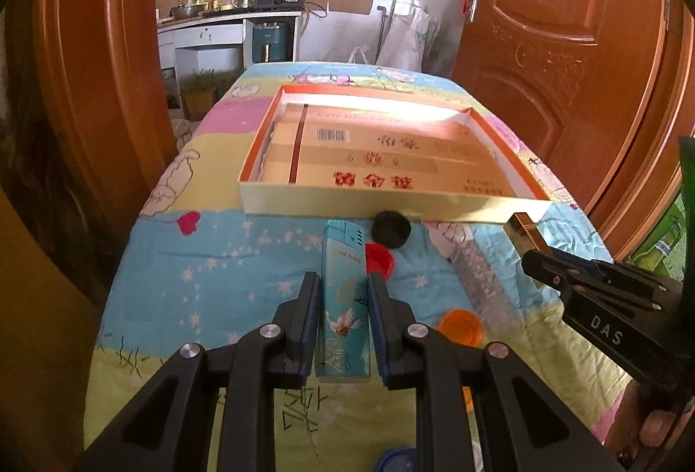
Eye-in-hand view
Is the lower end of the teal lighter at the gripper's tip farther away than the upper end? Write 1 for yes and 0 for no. 0
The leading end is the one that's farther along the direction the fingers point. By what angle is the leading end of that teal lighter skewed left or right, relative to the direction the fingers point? 1° left
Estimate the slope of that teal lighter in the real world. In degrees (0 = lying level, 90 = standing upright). 4°
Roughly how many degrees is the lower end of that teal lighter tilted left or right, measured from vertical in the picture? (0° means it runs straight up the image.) 1° right
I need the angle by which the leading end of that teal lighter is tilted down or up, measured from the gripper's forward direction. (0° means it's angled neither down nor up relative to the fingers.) 34° up
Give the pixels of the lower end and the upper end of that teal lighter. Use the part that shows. x=343, y=382 and x=342, y=220
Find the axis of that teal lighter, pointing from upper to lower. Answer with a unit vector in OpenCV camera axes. x=0.02, y=0.82, z=-0.57
